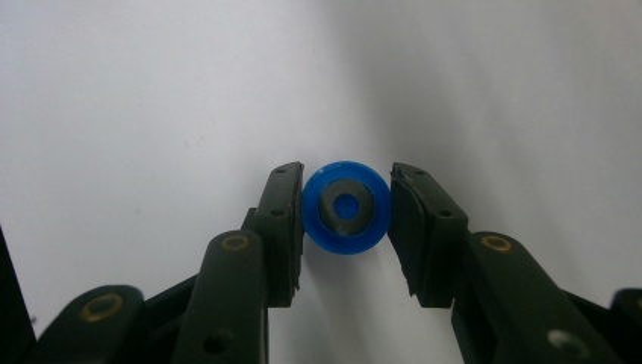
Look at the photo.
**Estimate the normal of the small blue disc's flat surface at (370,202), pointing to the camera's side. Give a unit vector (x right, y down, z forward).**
(0.05, 0.04, -1.00)

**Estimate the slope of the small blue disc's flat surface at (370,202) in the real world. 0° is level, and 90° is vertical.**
11°

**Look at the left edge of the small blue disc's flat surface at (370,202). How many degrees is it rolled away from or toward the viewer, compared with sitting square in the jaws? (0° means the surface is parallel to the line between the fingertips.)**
toward by 3°

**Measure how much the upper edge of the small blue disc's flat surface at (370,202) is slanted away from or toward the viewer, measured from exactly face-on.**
toward by 6°

